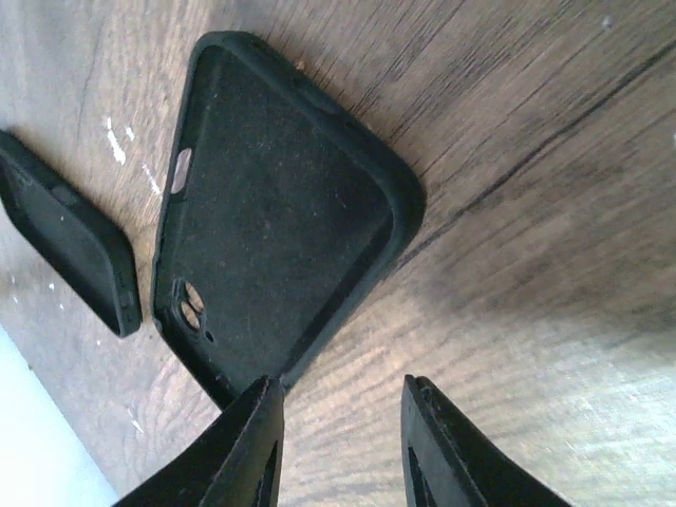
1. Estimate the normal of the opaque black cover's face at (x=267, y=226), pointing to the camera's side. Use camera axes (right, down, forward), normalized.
x=-0.60, y=0.40, z=-0.69
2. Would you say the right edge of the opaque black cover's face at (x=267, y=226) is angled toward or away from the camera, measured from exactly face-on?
Toward.
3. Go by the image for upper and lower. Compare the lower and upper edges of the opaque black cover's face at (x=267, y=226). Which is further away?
Lower.
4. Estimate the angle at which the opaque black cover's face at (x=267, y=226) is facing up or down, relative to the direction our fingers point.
5° down.
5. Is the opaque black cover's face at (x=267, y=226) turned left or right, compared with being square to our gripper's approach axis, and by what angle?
37° left.
